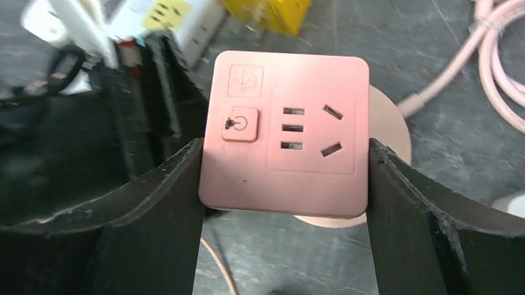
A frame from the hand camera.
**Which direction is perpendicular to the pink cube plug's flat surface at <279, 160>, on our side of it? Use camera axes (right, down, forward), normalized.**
[-0.12, -0.11, -0.99]

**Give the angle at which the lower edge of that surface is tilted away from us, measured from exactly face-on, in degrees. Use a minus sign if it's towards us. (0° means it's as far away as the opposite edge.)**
-4

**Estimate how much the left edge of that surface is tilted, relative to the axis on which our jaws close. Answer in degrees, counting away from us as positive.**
3

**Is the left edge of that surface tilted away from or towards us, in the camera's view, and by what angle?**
Away from us by 4 deg

